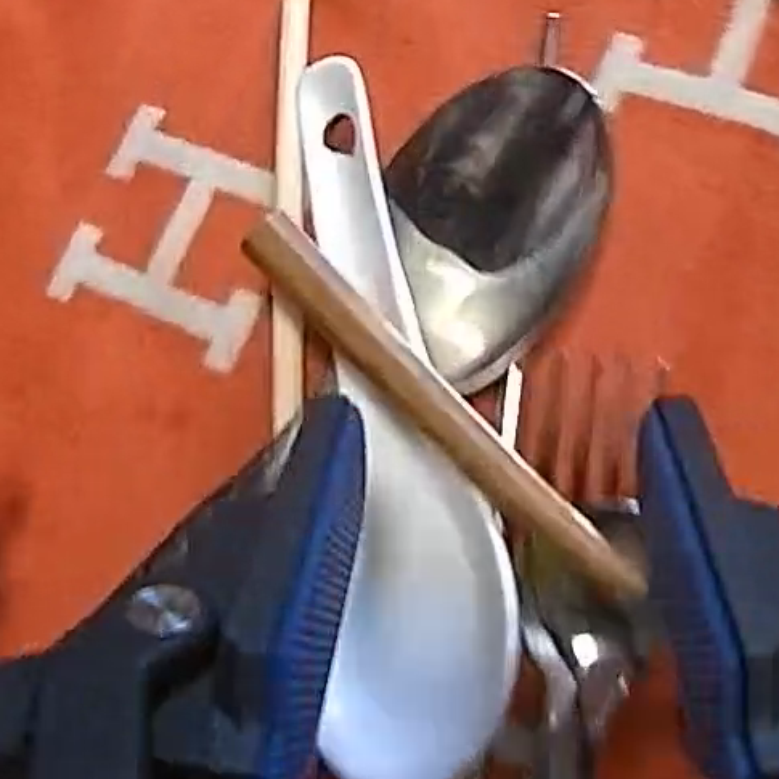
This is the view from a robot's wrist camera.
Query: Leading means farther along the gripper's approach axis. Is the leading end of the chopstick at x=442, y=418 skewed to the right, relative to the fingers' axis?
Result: No.
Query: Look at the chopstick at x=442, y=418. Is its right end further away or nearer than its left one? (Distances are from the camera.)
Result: Nearer.
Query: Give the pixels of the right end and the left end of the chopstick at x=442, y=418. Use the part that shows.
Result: x=638, y=602 and x=252, y=225
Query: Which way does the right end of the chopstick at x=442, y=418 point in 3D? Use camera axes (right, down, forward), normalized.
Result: (0.68, 0.69, -0.23)
